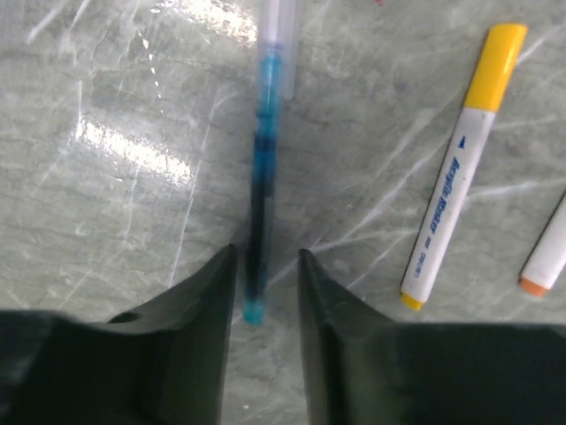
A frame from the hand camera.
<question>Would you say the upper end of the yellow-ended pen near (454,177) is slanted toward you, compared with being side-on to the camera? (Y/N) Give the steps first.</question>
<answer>Ends: upper (510,23); lower (406,306)
Axis, lower to upper (right, down, forward): x=0.18, y=-0.92, z=-0.34
Result: Y</answer>
